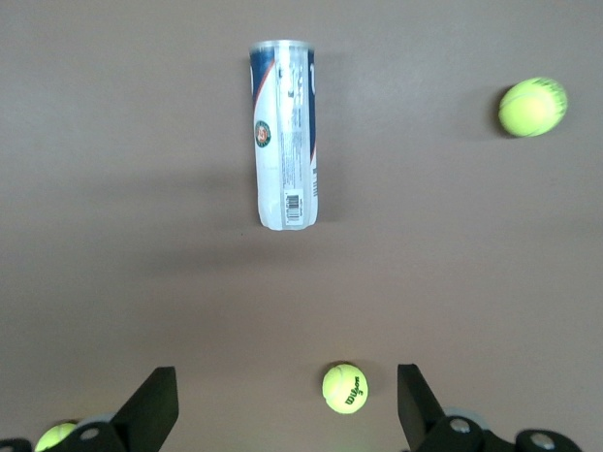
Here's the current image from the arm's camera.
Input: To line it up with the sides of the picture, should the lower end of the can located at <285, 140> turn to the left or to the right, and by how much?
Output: Turn it 3 deg to the left
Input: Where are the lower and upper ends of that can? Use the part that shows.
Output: <289, 229> and <280, 40>
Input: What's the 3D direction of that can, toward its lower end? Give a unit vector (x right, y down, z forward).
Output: [0.04, 0.96, 0.27]
